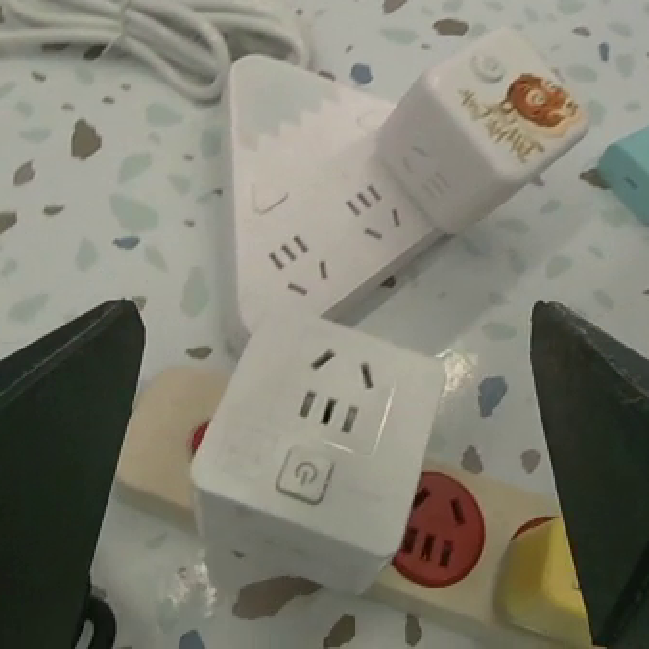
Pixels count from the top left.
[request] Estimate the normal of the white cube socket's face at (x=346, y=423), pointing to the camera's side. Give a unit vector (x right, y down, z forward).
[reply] (0.09, -0.45, -0.89)
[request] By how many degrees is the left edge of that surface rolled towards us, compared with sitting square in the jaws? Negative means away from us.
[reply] 7
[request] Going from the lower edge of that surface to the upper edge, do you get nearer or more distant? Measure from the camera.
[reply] more distant
